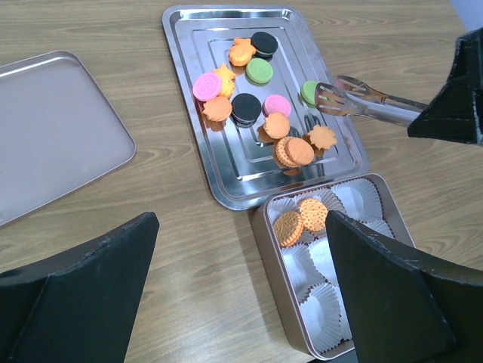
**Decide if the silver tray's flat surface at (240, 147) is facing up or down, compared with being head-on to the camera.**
Up

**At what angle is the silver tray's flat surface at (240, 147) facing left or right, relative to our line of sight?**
Right by 16°

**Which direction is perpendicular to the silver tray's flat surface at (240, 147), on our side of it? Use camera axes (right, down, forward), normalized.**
x=0.26, y=-0.33, z=-0.91

